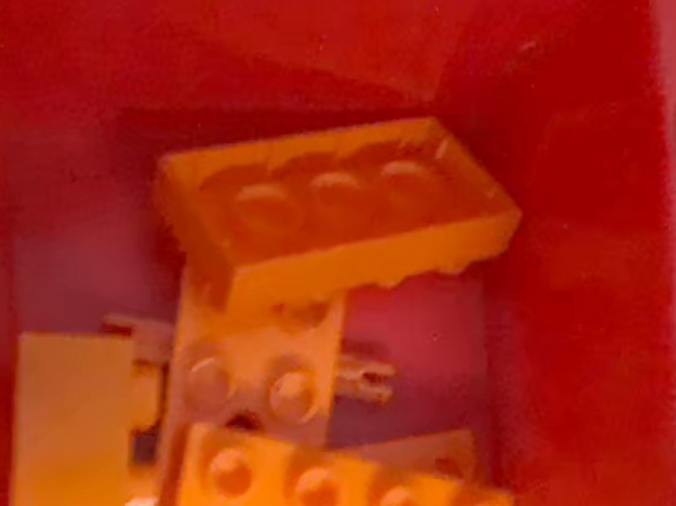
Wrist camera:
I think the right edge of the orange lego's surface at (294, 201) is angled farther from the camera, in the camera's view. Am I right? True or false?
true

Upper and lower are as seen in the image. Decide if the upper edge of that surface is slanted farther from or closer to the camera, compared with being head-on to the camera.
farther

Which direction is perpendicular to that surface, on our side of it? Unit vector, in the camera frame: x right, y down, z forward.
(0.29, -0.65, -0.70)

